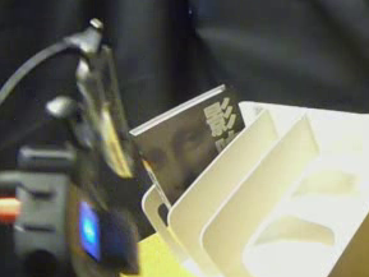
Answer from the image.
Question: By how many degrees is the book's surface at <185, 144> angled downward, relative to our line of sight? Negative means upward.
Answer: 12

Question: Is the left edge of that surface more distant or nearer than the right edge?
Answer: nearer

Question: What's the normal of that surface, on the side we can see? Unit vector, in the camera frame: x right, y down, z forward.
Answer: [0.30, 0.18, -0.94]

